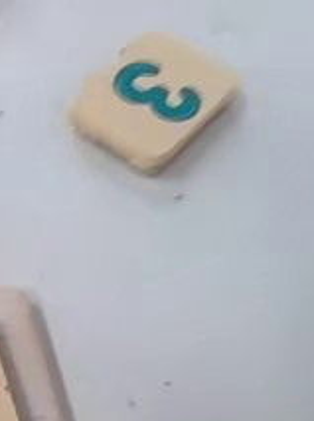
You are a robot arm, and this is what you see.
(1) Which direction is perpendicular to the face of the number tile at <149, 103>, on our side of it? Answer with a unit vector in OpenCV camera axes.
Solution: [0.16, -0.69, -0.71]
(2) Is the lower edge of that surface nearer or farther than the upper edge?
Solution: Nearer.
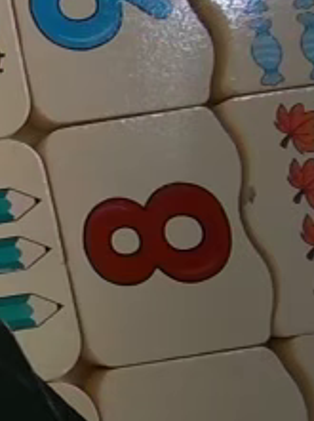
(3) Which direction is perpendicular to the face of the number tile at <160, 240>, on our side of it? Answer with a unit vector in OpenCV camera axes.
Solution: [0.47, -0.16, -0.87]
